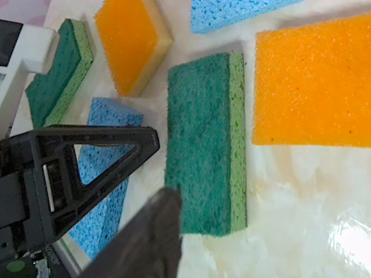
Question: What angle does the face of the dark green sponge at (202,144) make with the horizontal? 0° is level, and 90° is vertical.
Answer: 1 degree.

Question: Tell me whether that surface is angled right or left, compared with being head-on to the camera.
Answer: Left.

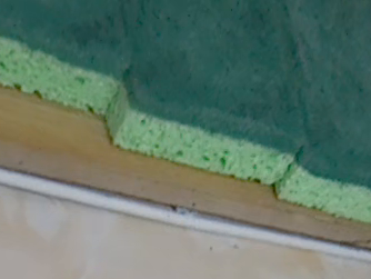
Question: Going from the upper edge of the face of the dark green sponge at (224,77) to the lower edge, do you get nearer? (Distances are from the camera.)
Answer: Yep.

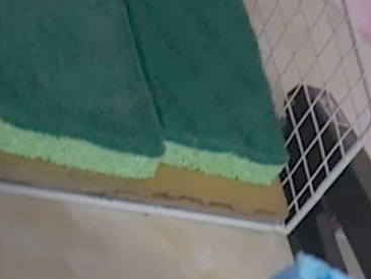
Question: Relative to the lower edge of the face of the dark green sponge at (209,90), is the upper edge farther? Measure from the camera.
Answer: Yep.

